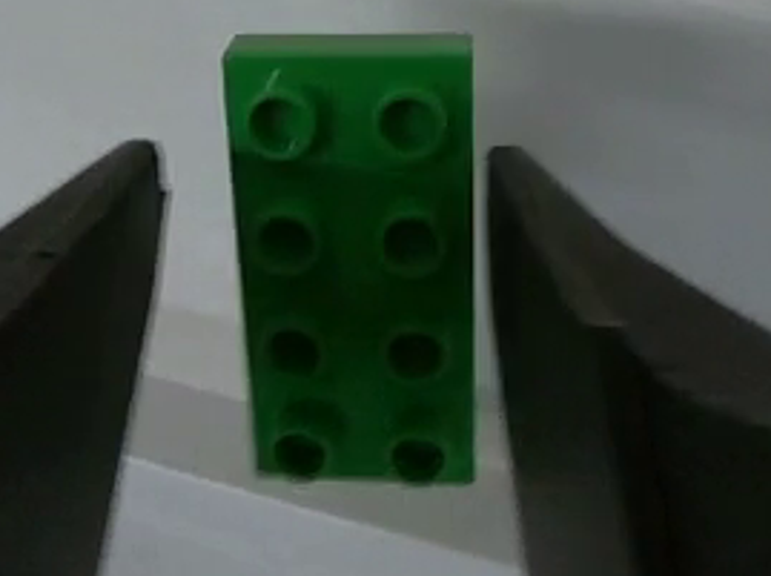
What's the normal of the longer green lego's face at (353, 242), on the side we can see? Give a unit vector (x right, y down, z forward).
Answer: (-0.02, 0.41, -0.91)
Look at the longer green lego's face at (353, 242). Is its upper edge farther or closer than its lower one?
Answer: Closer.
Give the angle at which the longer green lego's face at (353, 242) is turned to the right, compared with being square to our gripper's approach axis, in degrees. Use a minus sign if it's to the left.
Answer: -2
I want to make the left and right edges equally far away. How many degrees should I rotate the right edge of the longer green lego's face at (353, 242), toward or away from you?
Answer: Turn it away from me by 3 degrees.
